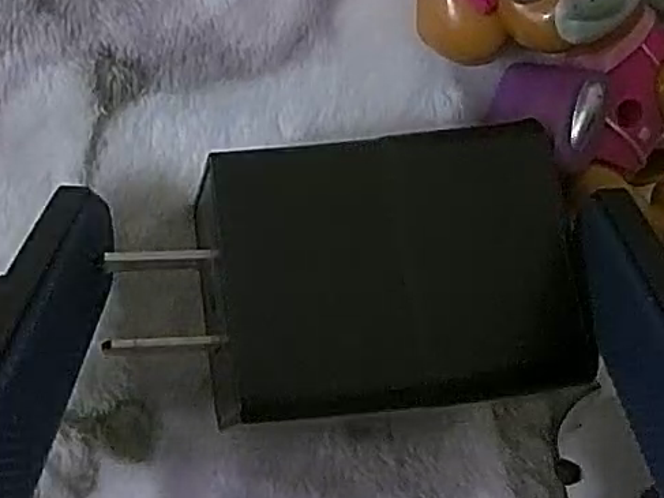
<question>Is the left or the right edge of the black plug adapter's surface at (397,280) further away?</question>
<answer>right</answer>
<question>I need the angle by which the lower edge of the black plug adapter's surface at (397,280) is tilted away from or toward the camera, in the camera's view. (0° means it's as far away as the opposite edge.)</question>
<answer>6° away</answer>
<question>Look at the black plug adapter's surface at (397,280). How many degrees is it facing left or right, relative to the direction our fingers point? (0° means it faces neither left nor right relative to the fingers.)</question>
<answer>8° right</answer>
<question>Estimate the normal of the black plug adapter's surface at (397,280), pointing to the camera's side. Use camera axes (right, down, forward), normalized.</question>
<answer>(0.13, 0.07, -0.99)</answer>
